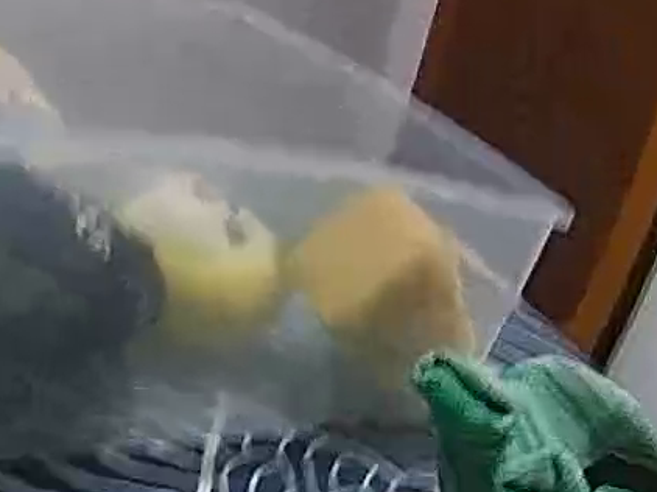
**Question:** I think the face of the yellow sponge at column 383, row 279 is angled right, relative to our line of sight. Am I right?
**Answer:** yes

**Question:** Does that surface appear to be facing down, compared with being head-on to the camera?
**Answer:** yes

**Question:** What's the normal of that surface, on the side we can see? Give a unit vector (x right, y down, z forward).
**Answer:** (0.61, 0.55, -0.58)

